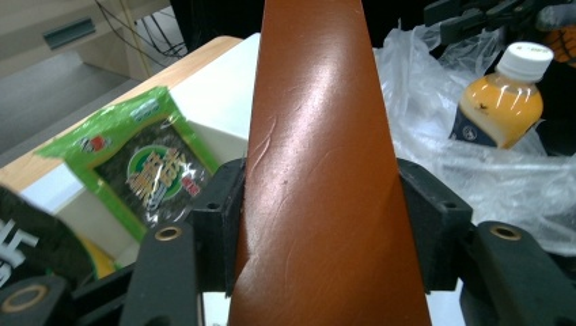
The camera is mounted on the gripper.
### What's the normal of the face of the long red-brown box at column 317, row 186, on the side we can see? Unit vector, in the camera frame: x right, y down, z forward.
[0.01, -0.53, -0.85]

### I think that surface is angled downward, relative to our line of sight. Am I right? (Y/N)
N

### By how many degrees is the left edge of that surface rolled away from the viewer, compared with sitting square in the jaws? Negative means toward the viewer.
-1

